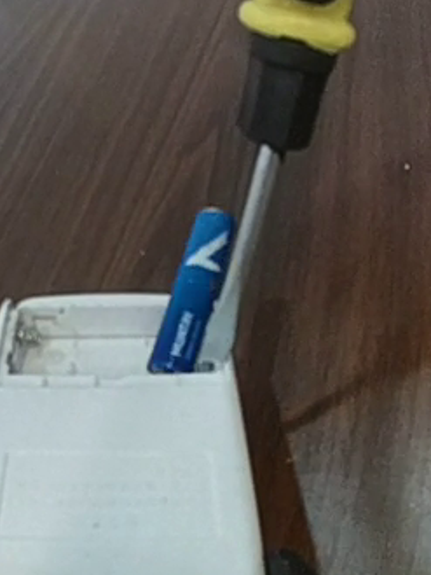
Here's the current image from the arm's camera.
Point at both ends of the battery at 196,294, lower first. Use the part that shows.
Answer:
165,376 and 226,212
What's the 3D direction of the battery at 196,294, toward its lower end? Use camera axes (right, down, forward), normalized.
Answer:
(-0.31, 0.86, -0.40)
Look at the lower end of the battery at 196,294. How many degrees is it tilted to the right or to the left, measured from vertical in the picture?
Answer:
To the left by 20°
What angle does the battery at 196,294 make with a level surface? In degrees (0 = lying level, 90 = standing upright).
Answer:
2°
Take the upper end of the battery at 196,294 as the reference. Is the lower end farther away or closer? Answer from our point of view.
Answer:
Closer
